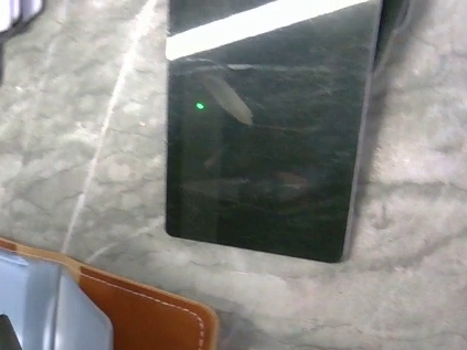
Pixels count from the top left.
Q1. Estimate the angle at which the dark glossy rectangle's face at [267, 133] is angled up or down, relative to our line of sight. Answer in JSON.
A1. {"direction": "none", "degrees": 0}

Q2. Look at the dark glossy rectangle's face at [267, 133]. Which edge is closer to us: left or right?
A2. the right edge

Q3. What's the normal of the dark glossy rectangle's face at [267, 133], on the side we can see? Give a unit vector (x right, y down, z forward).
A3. [-0.43, 0.07, -0.90]

